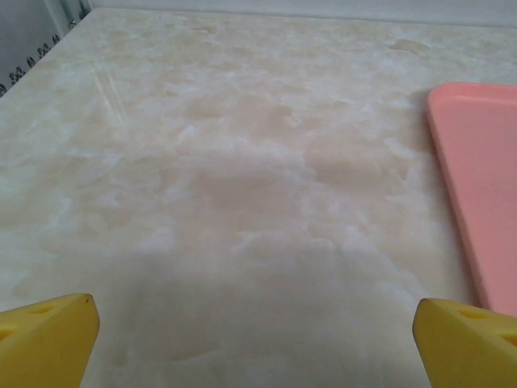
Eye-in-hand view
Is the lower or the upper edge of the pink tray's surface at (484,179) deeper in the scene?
the upper edge
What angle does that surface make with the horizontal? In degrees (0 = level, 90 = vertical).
0 degrees
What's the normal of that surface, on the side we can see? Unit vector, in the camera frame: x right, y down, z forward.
x=0.00, y=-0.63, z=-0.78
